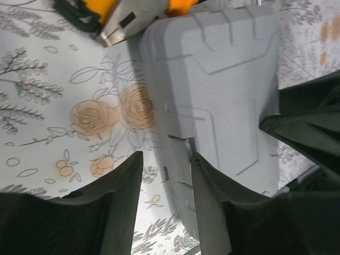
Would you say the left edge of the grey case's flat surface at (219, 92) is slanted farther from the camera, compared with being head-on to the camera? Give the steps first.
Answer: Normal (right, down, forward): (0.54, 0.20, -0.82)
Result: No.
